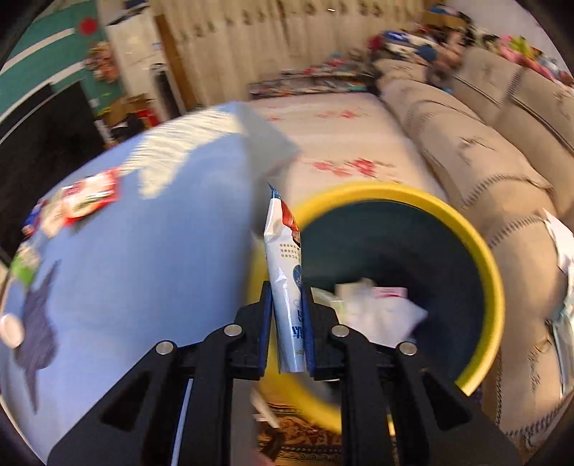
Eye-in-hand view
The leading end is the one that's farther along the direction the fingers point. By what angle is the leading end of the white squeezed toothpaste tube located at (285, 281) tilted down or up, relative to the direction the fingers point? 41 degrees up
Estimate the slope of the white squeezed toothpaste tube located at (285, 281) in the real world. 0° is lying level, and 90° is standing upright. 4 degrees
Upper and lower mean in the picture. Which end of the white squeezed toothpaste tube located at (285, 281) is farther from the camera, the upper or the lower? the upper end
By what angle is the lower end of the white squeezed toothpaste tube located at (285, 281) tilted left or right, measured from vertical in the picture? 5 degrees right
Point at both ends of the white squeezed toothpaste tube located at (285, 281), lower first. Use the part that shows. (293, 373) and (278, 188)
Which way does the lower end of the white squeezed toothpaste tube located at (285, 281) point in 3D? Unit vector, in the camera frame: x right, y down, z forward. x=0.08, y=0.82, z=-0.56
